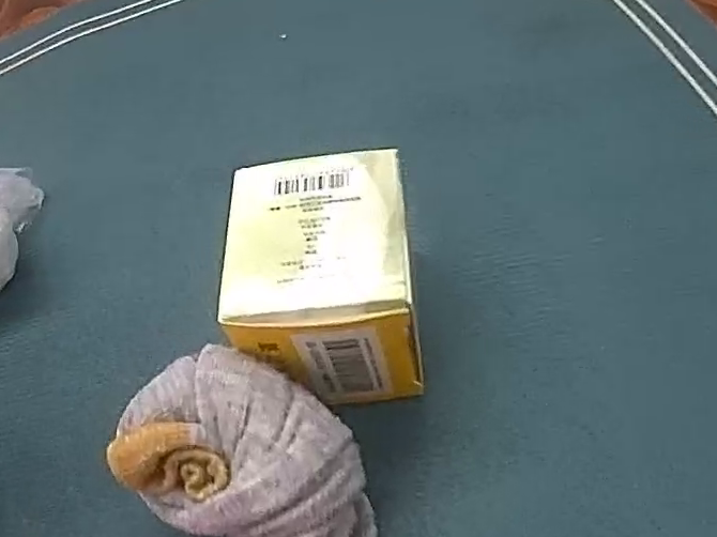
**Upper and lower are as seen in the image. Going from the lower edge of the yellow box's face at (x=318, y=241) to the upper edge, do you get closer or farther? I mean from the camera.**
Farther

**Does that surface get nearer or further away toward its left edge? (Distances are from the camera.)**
Further away

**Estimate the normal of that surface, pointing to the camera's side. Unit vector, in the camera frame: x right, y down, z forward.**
(-0.16, -0.57, -0.80)

